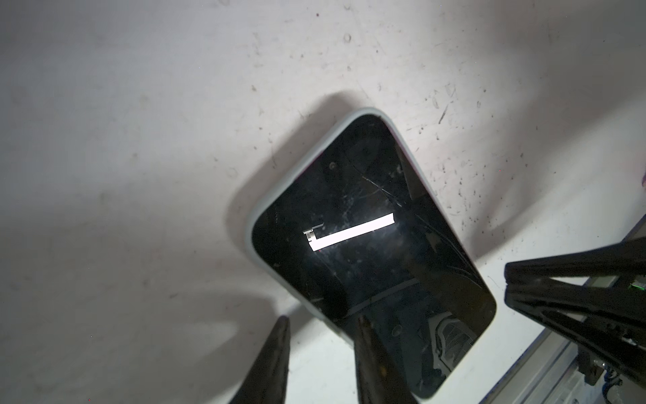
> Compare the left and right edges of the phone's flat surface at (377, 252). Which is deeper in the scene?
the right edge
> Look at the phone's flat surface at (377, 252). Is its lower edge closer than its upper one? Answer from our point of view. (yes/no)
no
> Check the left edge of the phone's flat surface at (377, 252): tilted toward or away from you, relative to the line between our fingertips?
toward me
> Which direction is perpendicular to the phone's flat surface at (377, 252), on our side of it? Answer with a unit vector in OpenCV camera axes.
(0.33, 0.17, -0.93)
